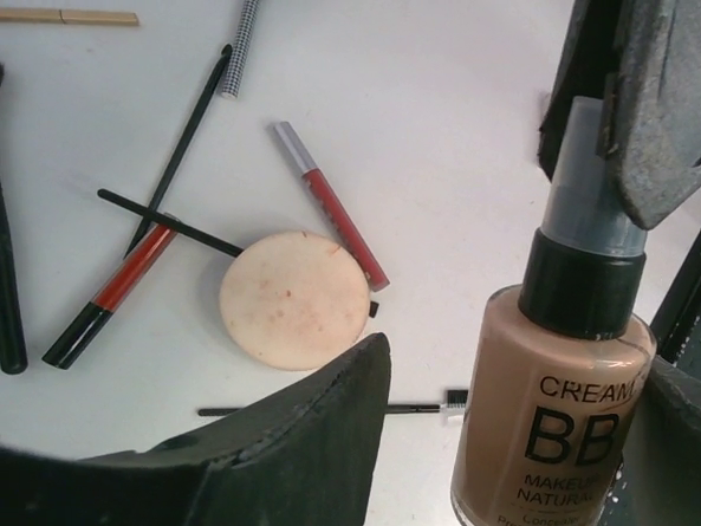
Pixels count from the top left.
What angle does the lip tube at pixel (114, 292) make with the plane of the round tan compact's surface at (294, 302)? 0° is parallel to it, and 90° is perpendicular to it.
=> 11 degrees.
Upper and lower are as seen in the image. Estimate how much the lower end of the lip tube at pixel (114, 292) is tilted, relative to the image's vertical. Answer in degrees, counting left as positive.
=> 39
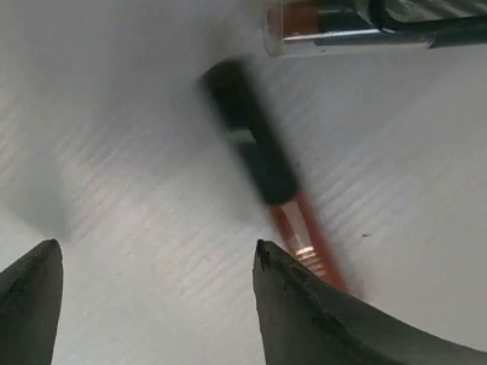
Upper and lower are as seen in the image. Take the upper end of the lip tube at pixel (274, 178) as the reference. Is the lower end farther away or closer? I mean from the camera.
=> Farther away.
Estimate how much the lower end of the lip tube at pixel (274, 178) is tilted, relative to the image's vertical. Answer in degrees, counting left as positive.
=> -27
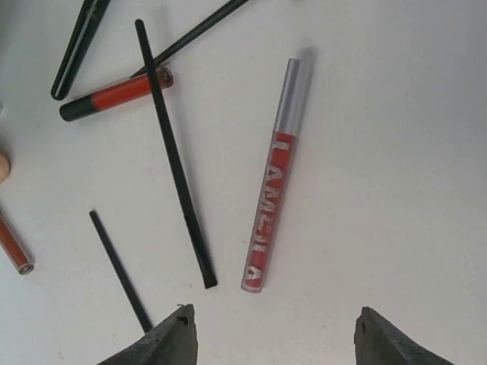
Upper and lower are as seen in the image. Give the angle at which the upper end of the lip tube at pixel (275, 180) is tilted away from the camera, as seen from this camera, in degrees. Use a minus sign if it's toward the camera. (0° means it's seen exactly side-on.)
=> -3
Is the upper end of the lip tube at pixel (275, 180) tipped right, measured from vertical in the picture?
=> Yes.
